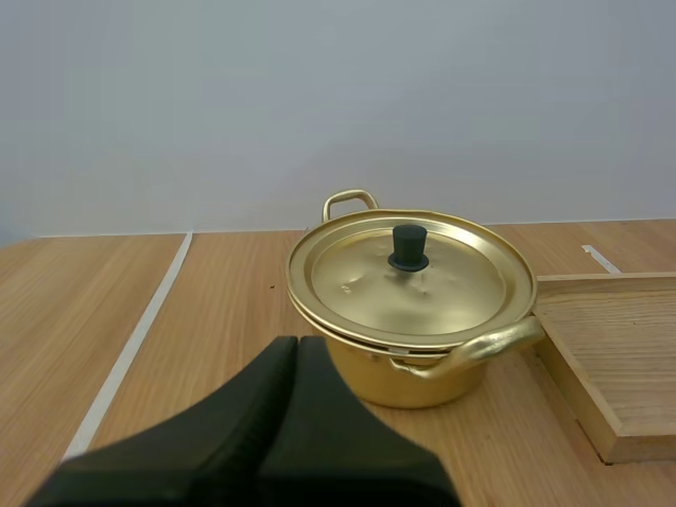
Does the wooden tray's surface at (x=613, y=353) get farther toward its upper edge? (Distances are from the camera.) yes
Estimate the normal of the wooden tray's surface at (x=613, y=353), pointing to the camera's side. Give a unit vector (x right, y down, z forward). x=-0.02, y=-0.86, z=-0.51
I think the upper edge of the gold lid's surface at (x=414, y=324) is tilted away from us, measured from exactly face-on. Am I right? yes
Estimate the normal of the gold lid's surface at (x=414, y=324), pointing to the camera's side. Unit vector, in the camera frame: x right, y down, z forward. x=-0.01, y=-0.85, z=-0.52
